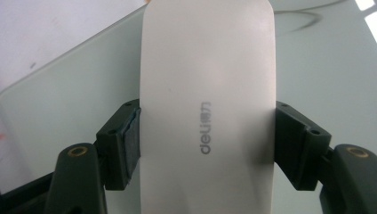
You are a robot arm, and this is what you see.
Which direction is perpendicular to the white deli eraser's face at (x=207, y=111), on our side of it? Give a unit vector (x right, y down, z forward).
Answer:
x=-0.03, y=-0.01, z=-1.00
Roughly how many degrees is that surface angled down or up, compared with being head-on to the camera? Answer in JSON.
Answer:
{"direction": "down", "degrees": 1}
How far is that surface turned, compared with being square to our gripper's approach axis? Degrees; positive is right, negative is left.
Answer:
-2
